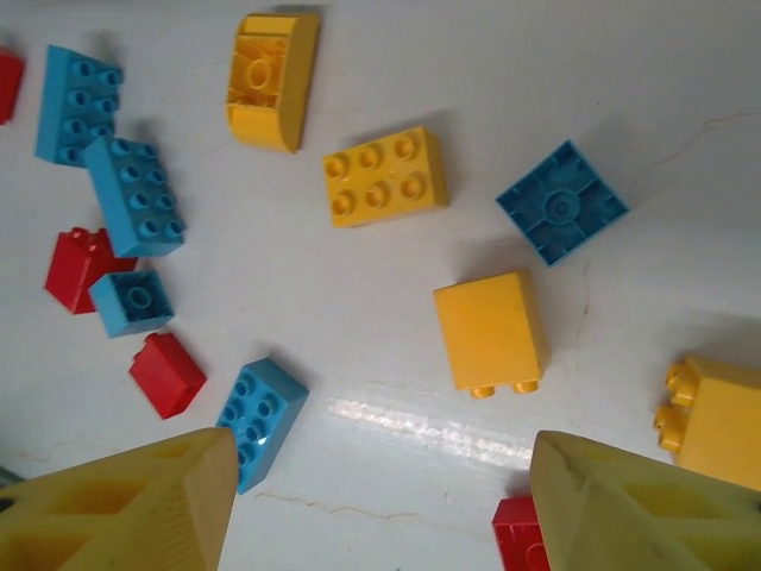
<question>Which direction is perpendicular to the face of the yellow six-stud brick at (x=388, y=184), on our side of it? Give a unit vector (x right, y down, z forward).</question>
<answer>[-0.42, 0.05, -0.91]</answer>
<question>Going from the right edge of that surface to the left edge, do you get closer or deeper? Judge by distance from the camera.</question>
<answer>Deeper</answer>
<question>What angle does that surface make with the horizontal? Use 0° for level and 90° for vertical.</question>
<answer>2°</answer>
